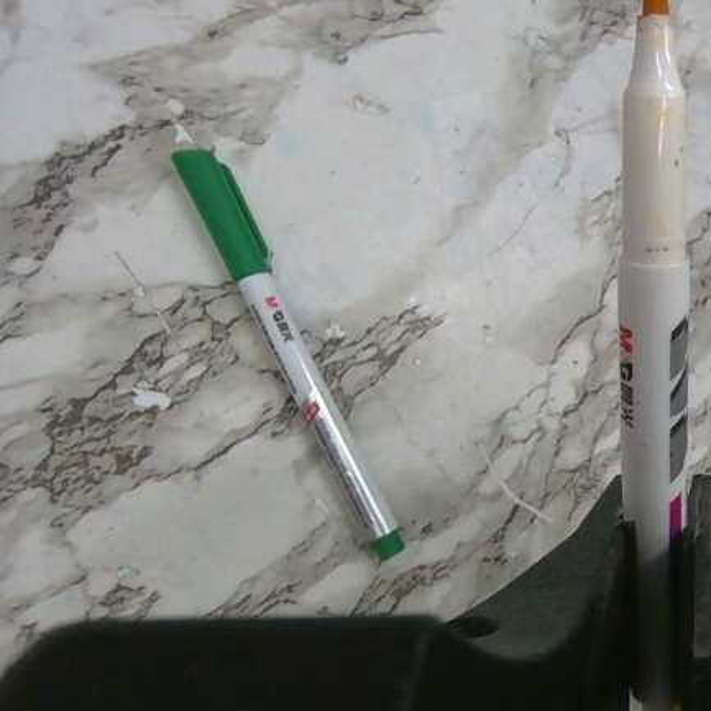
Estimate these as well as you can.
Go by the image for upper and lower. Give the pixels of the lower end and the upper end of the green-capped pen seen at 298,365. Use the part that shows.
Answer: 392,556 and 190,146
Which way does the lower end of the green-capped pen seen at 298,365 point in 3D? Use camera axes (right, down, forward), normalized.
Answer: x=0.39, y=0.91, z=-0.14
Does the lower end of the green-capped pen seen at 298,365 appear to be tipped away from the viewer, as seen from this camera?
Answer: no
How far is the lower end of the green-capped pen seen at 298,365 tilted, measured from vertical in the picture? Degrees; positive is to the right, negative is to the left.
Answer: 26
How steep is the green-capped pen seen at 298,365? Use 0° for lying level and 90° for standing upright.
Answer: 0°
